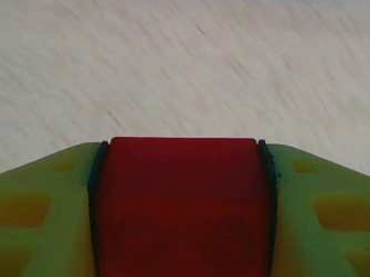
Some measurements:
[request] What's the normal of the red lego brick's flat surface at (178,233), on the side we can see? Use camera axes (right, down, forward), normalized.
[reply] [0.05, 0.37, -0.93]
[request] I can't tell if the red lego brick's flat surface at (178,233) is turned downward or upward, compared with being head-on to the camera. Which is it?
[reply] down
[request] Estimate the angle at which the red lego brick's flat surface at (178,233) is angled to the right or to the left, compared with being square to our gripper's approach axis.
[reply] right by 4 deg
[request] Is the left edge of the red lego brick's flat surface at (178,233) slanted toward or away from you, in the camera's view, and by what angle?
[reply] toward by 3 deg
